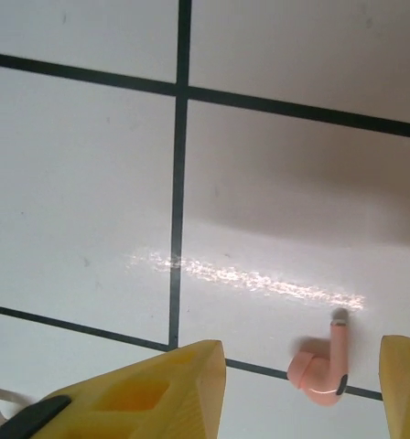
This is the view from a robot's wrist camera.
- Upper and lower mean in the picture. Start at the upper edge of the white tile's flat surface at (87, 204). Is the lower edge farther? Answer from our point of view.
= yes
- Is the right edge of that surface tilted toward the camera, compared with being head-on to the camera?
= yes
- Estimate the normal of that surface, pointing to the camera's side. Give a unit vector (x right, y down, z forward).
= [-0.35, 0.35, -0.87]
